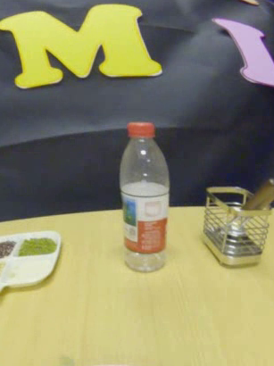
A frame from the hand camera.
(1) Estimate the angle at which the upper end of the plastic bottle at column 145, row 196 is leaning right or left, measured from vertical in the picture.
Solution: Left by 1°.
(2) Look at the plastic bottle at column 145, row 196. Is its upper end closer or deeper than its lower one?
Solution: Closer.
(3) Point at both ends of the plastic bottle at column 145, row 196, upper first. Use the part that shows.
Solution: column 140, row 122 and column 144, row 271
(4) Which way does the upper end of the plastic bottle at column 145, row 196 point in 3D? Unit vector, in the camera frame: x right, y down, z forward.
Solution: (-0.01, -0.98, -0.18)
